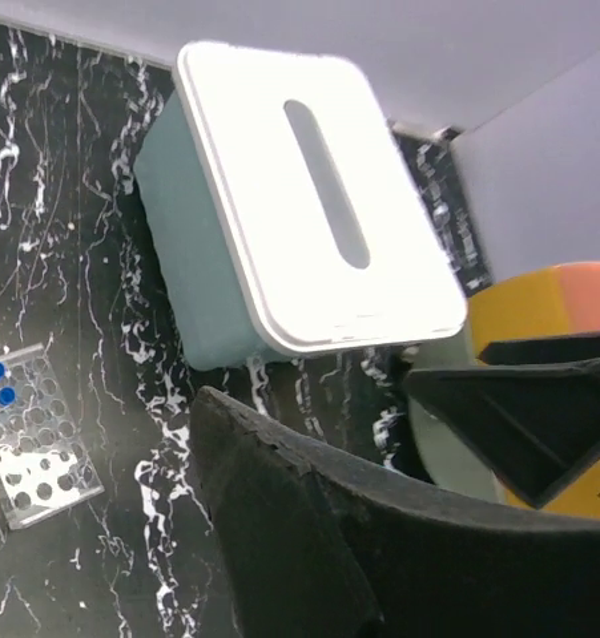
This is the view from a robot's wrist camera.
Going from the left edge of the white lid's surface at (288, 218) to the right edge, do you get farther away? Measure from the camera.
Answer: Yes.
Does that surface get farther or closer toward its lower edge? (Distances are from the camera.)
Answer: Closer.
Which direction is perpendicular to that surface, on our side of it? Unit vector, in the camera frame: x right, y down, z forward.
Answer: x=0.63, y=-0.35, z=-0.69
